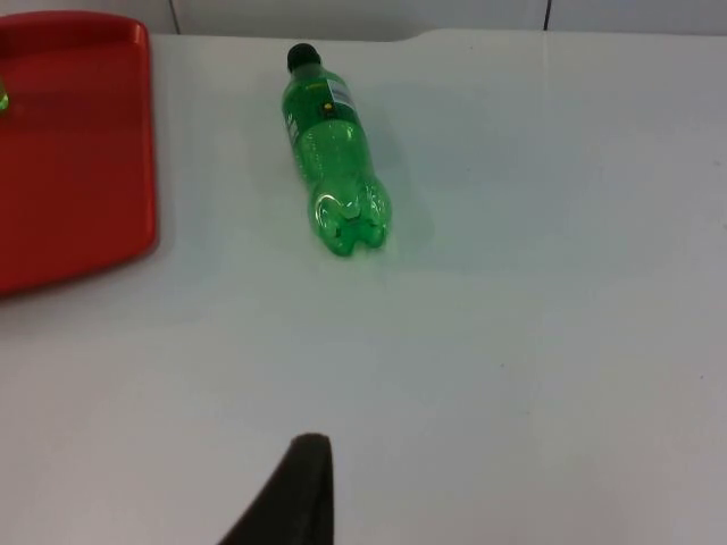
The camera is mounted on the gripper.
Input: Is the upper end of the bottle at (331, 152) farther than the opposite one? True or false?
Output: True.
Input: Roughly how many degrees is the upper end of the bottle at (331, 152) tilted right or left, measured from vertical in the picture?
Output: Left by 18°.
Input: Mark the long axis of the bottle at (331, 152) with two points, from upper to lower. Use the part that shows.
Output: (297, 45) and (363, 251)
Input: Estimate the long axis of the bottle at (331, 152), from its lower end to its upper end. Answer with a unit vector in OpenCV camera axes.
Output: (-0.25, -0.78, 0.57)
